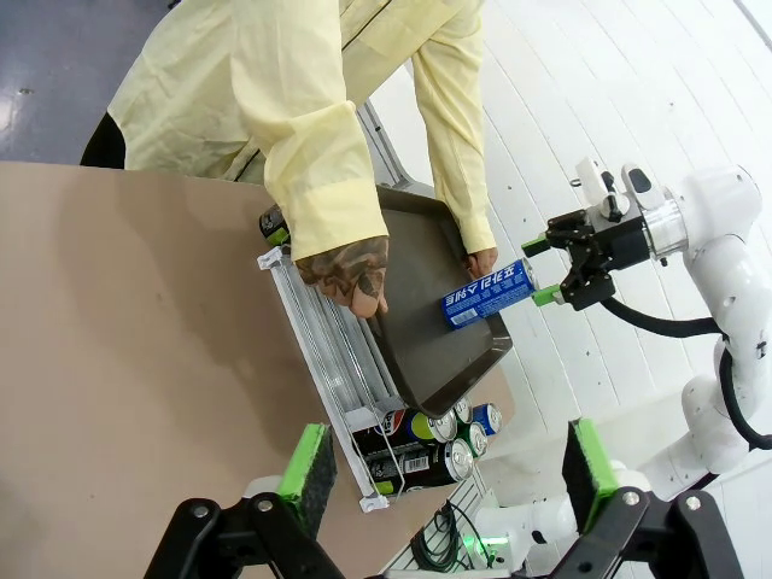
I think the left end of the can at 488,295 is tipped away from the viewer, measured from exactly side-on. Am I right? yes
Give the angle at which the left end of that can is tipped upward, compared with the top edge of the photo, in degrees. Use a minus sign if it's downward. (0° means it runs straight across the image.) -24
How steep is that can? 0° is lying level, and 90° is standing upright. 88°
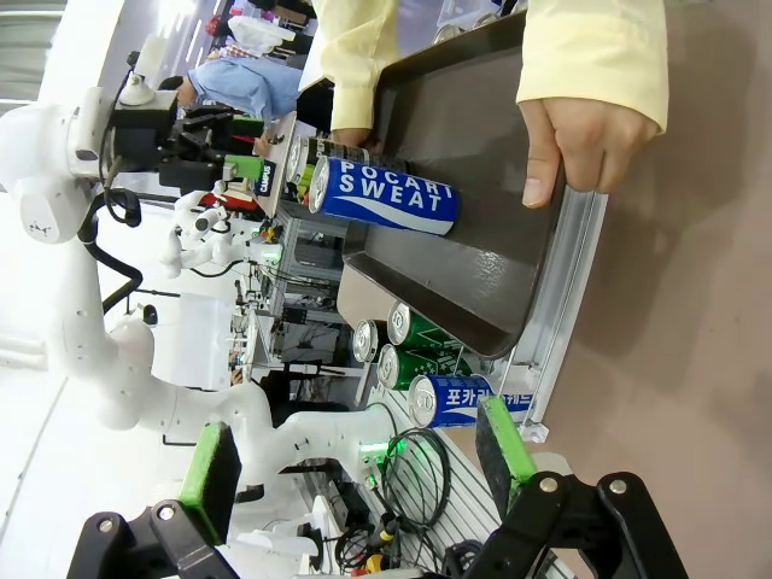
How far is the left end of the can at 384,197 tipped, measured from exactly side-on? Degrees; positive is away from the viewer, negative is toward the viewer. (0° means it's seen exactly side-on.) -19
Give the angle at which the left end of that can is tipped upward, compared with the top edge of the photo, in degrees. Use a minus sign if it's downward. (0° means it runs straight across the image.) 14
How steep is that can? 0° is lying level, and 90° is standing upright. 83°
